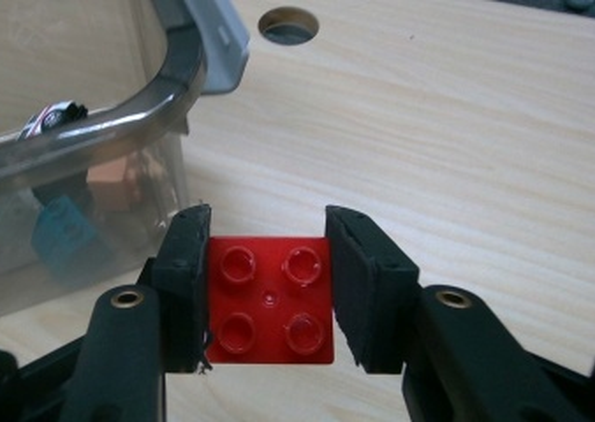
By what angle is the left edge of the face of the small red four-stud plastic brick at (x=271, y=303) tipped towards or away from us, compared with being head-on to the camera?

6° towards us.

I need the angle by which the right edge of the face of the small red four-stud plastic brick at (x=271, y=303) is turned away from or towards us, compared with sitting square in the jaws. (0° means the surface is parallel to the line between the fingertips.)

0°.

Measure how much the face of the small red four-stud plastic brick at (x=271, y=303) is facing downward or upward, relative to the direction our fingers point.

28° upward.

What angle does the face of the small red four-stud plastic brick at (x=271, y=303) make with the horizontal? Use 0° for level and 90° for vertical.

18°.

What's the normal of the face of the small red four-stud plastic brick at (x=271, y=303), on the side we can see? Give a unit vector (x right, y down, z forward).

x=0.17, y=-0.18, z=-0.97

